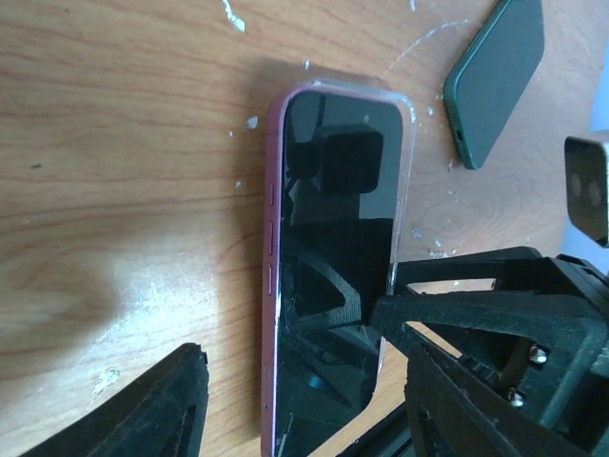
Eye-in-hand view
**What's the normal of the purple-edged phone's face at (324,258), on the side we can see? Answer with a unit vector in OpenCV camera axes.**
x=0.66, y=0.20, z=-0.72

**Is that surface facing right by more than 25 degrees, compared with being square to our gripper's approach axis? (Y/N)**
Y

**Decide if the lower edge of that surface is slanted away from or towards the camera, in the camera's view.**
away

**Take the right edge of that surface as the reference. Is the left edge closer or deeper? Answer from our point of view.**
closer

